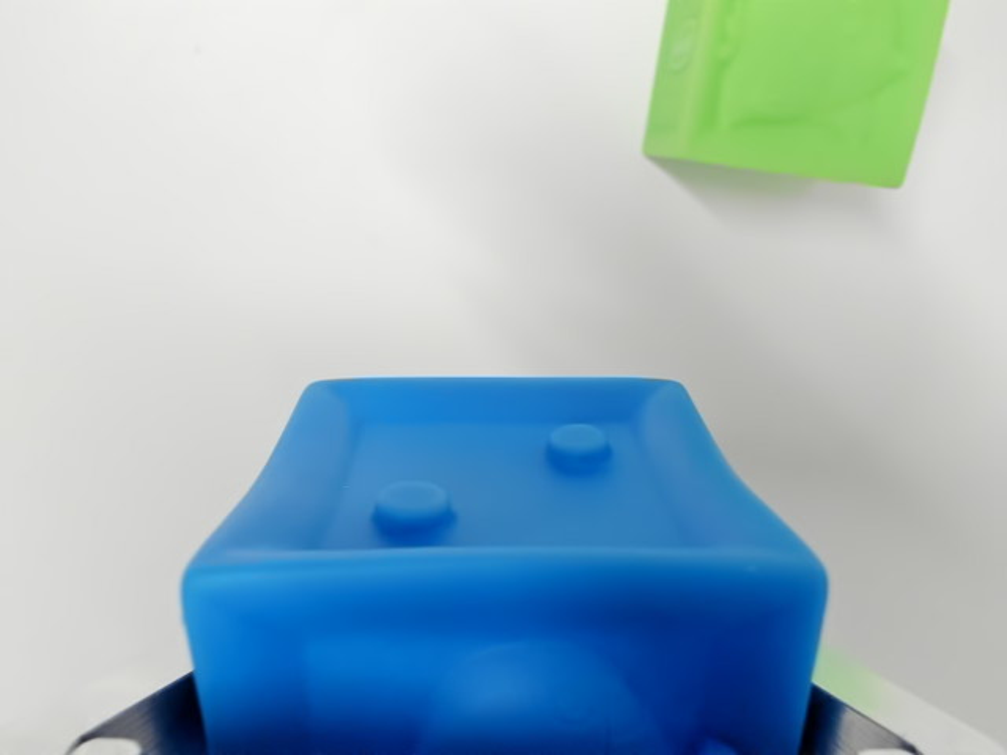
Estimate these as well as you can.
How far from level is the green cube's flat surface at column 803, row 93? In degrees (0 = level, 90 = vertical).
1 deg
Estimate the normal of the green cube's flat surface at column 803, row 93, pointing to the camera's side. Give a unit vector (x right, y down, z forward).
x=-0.01, y=0.30, z=-0.95
